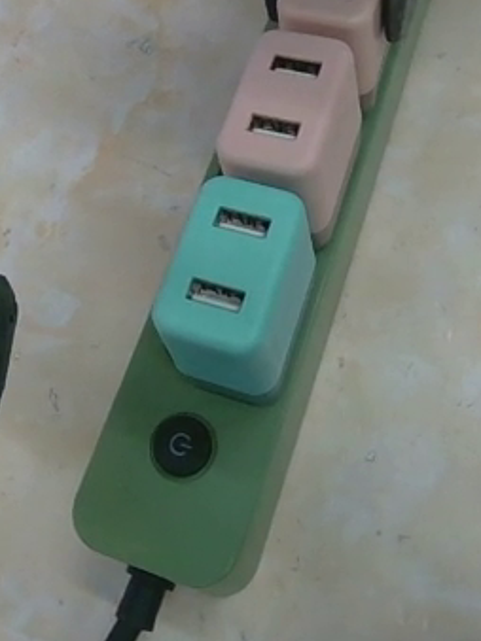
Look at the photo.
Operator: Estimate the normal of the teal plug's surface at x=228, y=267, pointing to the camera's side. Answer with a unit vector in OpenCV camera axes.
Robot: (-0.15, -0.31, -0.94)
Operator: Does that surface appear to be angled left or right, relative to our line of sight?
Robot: left
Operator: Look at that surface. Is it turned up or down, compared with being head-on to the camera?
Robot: up
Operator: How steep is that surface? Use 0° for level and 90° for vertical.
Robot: 3°
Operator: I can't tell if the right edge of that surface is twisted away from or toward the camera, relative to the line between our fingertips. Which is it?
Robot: toward the camera
